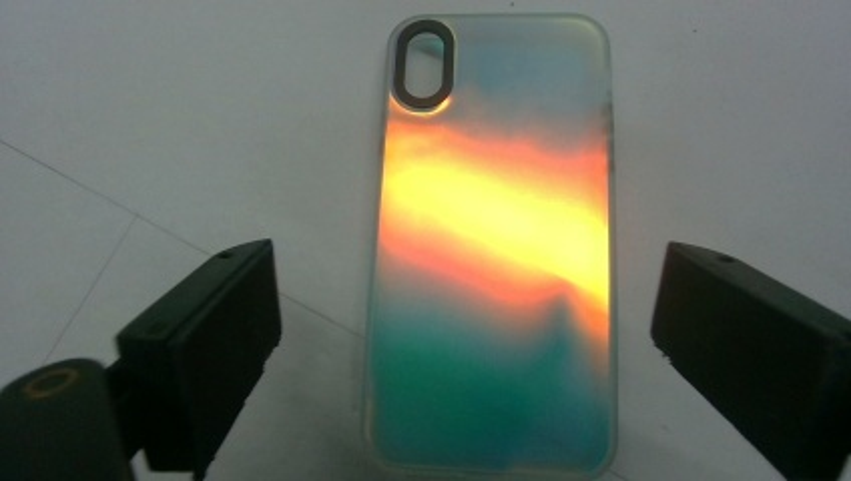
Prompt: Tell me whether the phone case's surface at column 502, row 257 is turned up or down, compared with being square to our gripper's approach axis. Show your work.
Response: Normal (right, down, forward): (-0.05, -0.19, -0.98)
Fingers: (-0.01, -0.31, 0.95)
Result: Up.

